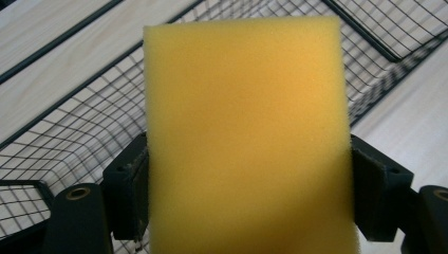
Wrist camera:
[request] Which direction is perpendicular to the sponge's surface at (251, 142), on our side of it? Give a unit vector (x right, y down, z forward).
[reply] x=0.00, y=0.01, z=-1.00
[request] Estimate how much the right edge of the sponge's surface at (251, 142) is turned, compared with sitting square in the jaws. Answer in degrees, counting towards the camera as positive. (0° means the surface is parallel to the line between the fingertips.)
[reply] 0
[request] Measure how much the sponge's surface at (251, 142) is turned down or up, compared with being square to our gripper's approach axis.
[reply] Up by 17 degrees.
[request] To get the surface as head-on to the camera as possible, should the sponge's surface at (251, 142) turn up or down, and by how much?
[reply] Turn it up by 4 degrees.
